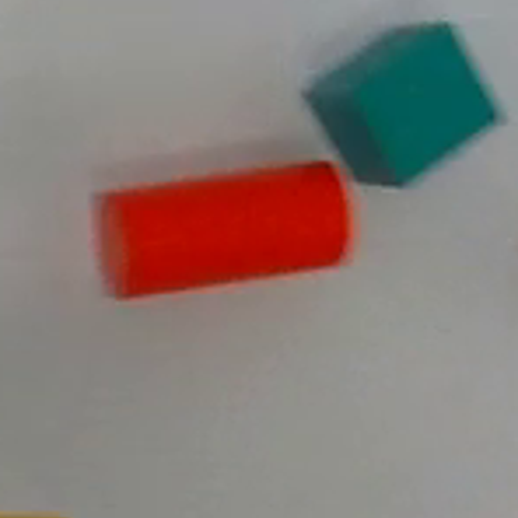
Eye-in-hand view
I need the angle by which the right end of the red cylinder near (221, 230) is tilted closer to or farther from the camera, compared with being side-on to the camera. 20 degrees farther from the camera.
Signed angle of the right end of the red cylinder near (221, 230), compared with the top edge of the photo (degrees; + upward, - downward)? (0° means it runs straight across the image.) 11
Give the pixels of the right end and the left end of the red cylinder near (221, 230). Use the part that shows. (350, 204) and (99, 255)
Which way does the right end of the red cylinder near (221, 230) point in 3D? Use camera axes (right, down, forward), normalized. [0.92, -0.17, 0.35]
